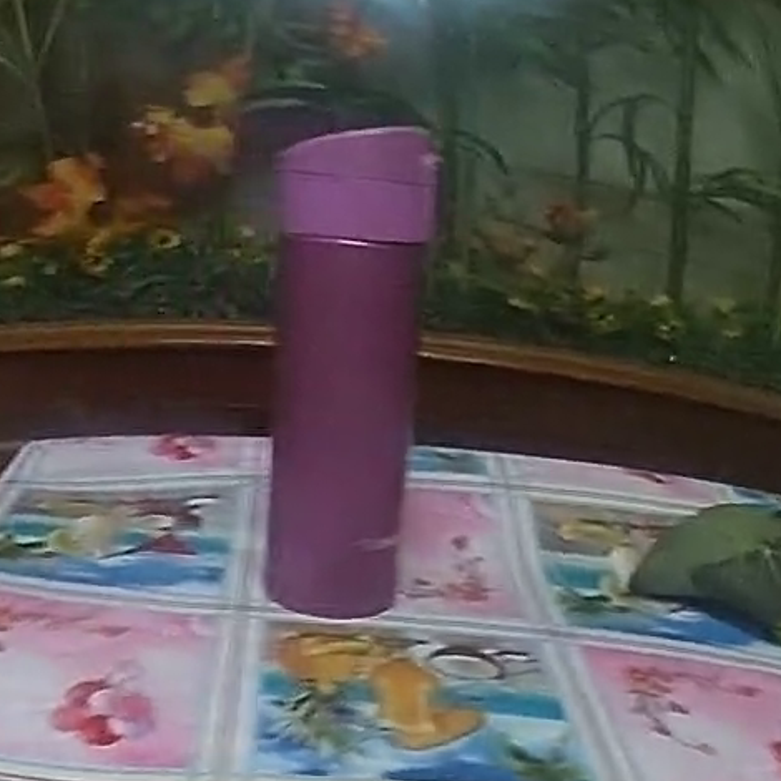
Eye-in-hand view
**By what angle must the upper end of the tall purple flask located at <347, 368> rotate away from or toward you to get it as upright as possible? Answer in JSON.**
{"turn": "away", "degrees": 2}

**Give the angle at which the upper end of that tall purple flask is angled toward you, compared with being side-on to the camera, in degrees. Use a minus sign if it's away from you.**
14

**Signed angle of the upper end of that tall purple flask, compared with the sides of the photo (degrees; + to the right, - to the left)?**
2

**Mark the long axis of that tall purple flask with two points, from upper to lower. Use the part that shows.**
<354, 123> and <334, 617>

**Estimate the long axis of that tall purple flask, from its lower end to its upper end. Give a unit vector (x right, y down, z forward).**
x=0.08, y=-0.97, z=-0.24

